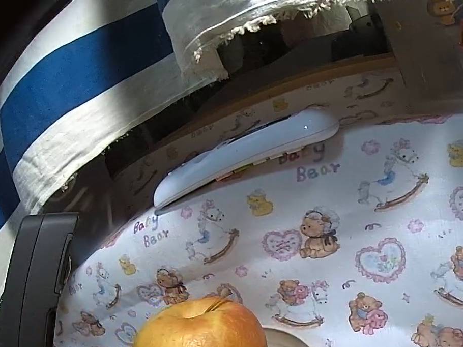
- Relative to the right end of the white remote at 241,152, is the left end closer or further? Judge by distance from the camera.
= further
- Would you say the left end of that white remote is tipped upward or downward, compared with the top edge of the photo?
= down
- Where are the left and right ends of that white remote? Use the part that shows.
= 151,200 and 338,120
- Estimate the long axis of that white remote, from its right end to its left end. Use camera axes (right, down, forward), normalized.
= [-0.80, 0.31, 0.52]
